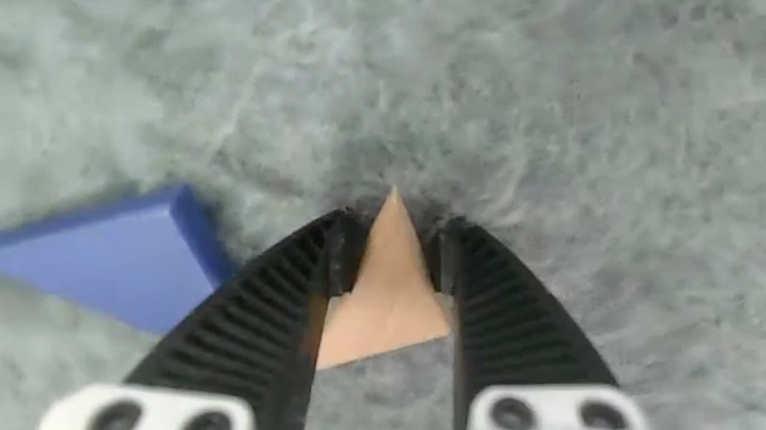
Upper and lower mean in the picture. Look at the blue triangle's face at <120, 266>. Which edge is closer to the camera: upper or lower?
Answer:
upper
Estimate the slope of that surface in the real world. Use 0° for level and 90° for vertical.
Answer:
4 degrees
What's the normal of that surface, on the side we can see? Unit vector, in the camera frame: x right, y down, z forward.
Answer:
(-0.02, 0.51, -0.86)
